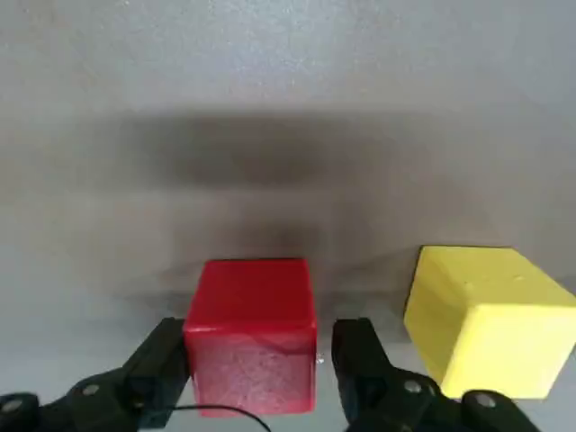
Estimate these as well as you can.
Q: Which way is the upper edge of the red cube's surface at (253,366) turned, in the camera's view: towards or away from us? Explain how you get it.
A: Normal (right, down, forward): (0.03, 0.34, -0.94)
Result: Towards.
